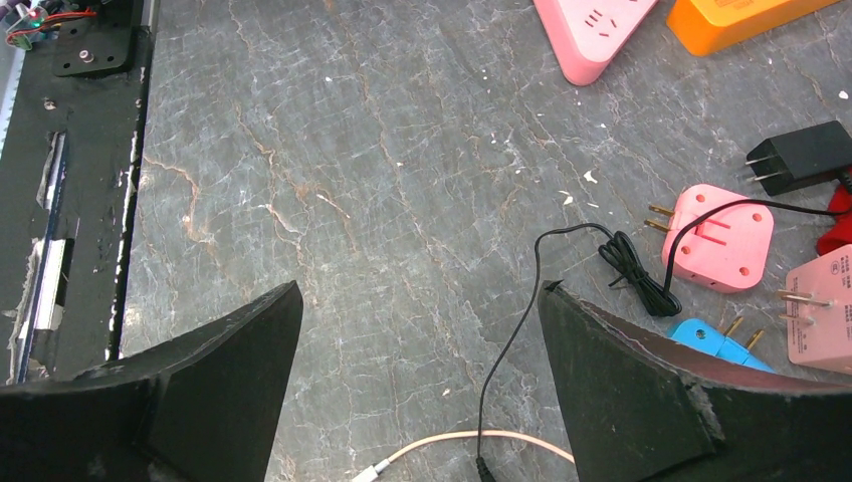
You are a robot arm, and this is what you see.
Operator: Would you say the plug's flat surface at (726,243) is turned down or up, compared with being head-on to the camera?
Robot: Up
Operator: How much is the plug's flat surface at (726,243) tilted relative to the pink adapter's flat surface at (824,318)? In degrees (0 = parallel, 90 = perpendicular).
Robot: 86 degrees
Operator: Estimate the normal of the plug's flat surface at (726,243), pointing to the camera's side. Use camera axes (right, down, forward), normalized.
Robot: [-0.10, -0.34, -0.94]
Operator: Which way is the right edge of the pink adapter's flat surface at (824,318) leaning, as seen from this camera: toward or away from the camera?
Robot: Toward
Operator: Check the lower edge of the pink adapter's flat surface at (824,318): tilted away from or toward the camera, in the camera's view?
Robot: Toward
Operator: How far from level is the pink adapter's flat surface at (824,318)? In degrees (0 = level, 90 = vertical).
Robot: 85 degrees
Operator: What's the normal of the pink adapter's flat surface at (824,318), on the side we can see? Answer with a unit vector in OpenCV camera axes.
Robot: [-0.96, -0.15, 0.23]
